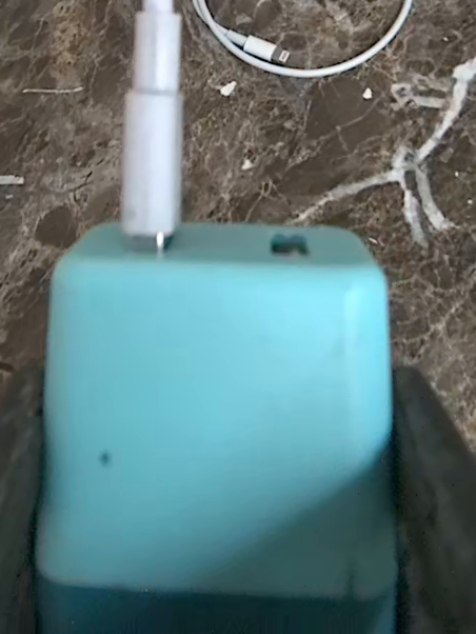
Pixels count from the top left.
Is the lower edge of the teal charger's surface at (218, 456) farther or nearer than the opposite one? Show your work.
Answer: Normal (right, down, forward): [-0.01, 0.24, -0.97]
Result: farther
